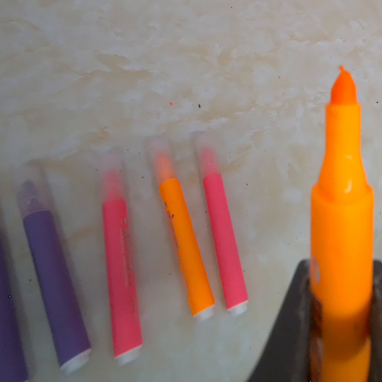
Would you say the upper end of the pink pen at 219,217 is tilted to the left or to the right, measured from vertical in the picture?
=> left
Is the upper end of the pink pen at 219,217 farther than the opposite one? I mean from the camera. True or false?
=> true
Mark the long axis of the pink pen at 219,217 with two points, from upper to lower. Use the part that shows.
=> 201,131 and 240,313
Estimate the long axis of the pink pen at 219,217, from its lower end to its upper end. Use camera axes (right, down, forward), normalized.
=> [-0.21, -0.92, 0.34]
